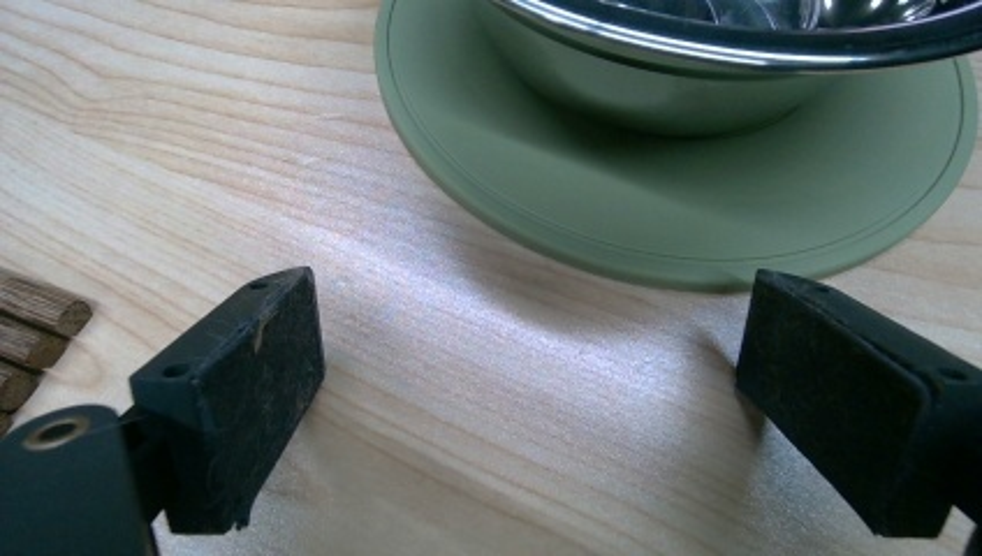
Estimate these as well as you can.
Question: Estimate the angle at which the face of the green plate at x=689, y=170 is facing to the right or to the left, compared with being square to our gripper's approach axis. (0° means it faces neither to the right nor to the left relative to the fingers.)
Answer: 0°

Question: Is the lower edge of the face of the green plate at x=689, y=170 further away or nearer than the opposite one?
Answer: nearer

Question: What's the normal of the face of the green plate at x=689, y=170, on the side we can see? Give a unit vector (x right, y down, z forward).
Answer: x=0.00, y=-0.43, z=-0.90

